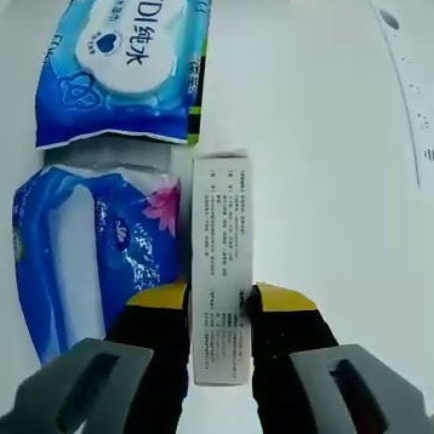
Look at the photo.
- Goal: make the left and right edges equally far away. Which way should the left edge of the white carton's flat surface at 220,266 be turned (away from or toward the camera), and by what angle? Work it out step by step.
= Normal (right, down, forward): (0.00, -0.11, -0.99)
Result: turn it 1 deg away from the camera
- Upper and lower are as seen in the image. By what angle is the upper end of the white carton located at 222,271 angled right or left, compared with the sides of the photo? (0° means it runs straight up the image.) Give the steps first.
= Ends: upper 224,153; lower 219,386
Result: 1 deg right
